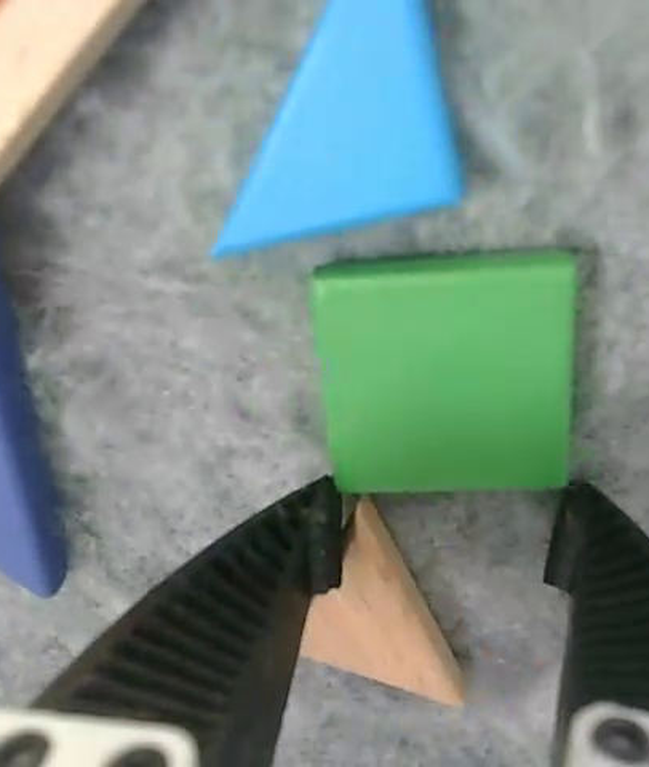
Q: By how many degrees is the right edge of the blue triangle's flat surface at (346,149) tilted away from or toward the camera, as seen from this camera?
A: toward the camera by 7°
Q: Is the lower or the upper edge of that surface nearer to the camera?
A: the upper edge
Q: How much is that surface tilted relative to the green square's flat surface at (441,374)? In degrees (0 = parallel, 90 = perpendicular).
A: 1°
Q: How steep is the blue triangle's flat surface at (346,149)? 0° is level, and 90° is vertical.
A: 2°
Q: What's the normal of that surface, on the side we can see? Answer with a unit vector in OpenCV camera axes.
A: x=-0.15, y=0.49, z=-0.86
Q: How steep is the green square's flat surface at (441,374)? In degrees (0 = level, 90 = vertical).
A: 2°
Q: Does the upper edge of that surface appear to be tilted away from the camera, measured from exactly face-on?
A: no
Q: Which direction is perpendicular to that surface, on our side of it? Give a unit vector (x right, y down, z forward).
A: x=-0.14, y=0.48, z=-0.87
